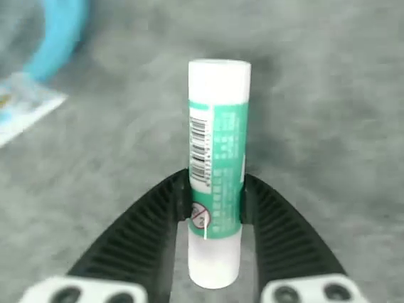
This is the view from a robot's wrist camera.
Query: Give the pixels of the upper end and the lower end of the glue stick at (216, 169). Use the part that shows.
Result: (220, 59) and (212, 288)
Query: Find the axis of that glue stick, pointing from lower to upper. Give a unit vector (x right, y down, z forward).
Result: [0.02, -0.93, -0.37]
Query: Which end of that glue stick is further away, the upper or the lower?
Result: The lower end
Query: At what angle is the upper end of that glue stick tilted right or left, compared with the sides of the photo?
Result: 2 degrees right
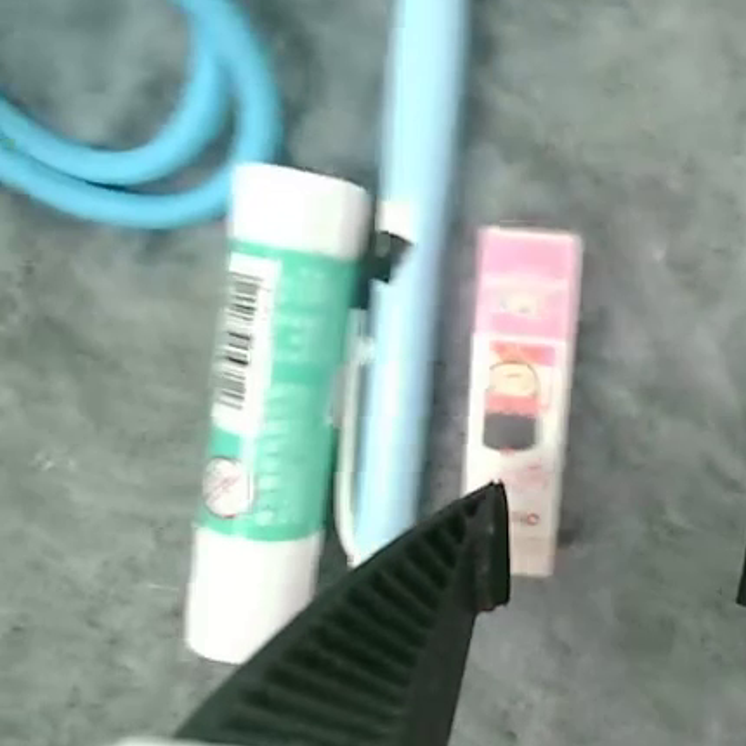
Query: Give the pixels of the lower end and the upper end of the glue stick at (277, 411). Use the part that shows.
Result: (246, 661) and (305, 171)
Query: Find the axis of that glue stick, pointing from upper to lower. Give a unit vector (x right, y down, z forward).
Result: [-0.12, 0.99, 0.09]
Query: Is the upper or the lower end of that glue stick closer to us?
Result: The upper end
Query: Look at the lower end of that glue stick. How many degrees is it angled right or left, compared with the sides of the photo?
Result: 7 degrees left
